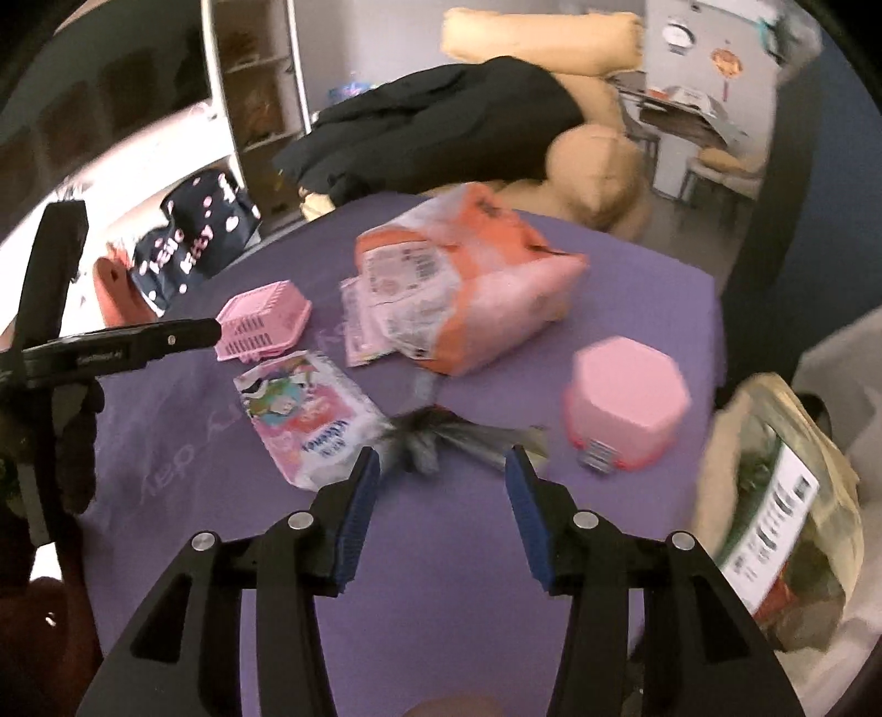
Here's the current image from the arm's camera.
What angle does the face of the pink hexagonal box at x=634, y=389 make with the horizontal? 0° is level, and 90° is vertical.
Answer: 2 deg.
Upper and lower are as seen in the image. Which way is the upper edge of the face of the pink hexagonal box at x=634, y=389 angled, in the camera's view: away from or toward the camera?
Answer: Away from the camera.
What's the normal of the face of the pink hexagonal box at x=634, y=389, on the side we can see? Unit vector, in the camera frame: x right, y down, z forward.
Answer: (-0.13, -0.72, -0.68)
